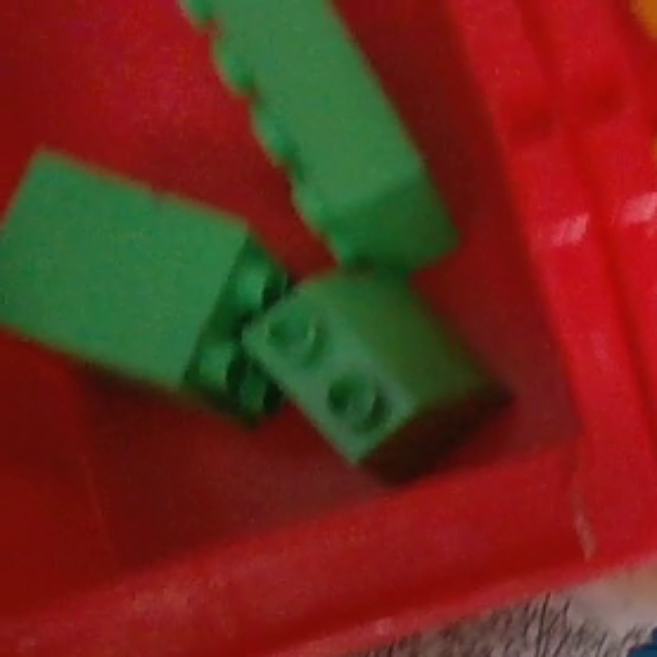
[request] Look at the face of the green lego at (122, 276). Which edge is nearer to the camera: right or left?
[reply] Right
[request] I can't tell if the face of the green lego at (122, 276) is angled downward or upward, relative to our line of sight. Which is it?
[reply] Up
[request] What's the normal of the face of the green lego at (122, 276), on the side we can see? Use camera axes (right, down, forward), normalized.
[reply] (-0.32, -0.34, -0.89)
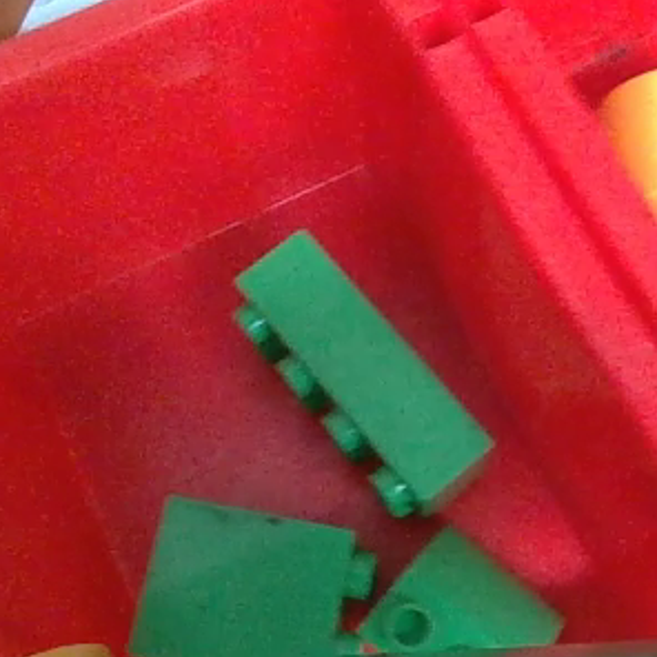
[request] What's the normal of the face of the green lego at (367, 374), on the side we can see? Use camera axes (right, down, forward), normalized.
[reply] (-0.13, -0.33, -0.94)
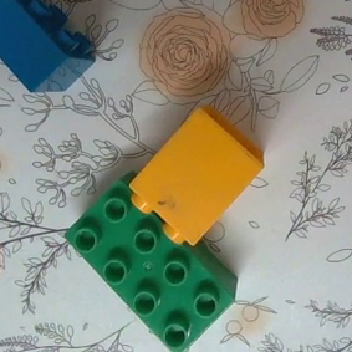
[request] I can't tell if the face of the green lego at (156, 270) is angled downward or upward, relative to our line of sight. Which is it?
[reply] Down
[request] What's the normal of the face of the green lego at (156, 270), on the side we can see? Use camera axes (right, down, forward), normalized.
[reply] (-0.16, 0.14, -0.98)
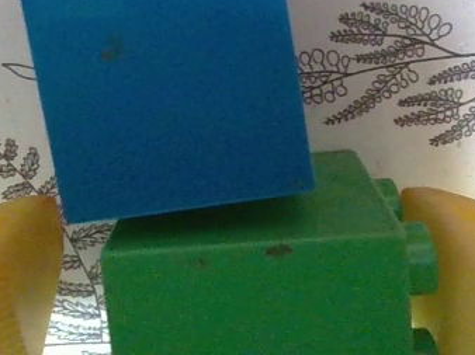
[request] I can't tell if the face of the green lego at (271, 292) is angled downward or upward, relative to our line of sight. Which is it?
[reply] Down
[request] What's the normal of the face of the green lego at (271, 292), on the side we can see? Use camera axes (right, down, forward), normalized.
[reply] (-0.01, 0.32, -0.95)
